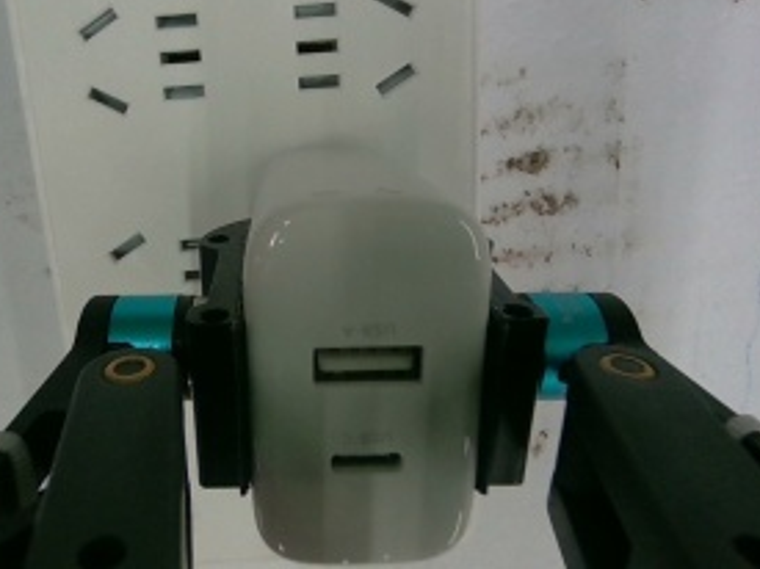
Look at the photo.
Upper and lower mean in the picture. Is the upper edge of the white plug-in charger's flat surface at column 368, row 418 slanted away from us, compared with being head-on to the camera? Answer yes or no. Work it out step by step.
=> Normal (right, down, forward): x=0.17, y=0.34, z=-0.93
Result: No.
